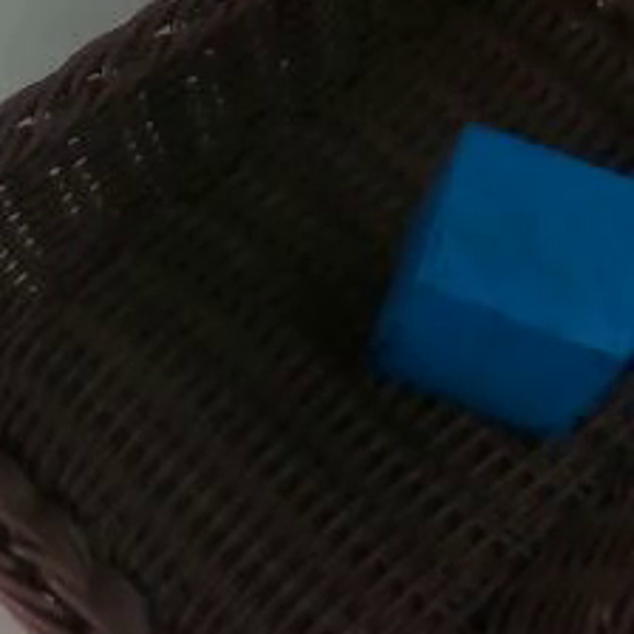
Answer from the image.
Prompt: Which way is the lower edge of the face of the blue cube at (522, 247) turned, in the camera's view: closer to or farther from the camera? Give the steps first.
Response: Normal (right, down, forward): (0.23, -0.42, -0.88)
Result: closer

